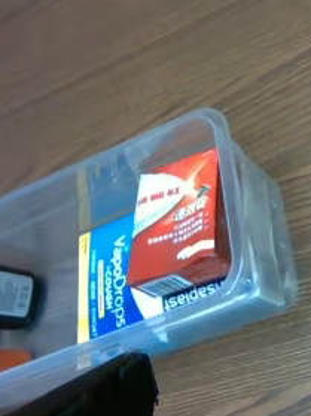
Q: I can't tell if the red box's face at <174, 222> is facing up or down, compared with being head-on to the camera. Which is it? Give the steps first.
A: Normal (right, down, forward): (-0.68, -0.39, -0.63)
Result: up
